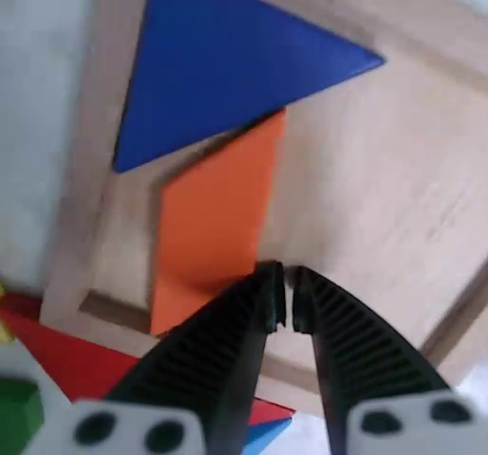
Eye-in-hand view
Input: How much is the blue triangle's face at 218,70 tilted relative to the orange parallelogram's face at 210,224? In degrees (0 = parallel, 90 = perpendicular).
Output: 1°
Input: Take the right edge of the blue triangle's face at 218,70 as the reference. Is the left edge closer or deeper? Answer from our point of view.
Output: Deeper
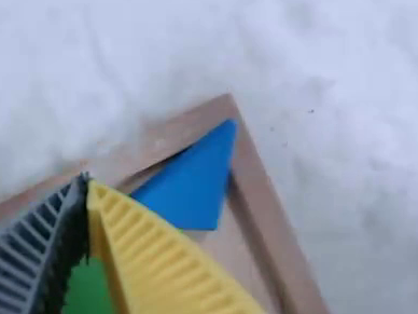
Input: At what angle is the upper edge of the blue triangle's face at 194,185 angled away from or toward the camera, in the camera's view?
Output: Toward the camera by 5°
